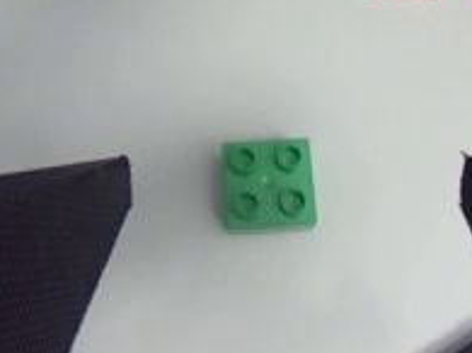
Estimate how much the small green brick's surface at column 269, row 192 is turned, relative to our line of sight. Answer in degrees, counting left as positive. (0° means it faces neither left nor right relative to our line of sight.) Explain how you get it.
Normal (right, down, forward): (-0.05, -0.26, -0.96)
Result: 0
